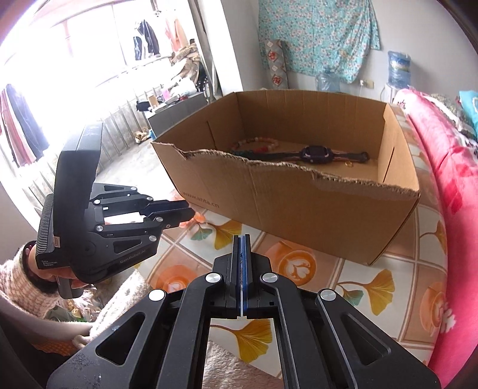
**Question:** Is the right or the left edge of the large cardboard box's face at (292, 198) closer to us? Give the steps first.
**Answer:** Normal (right, down, forward): (-0.52, 0.69, -0.50)
Result: Right.

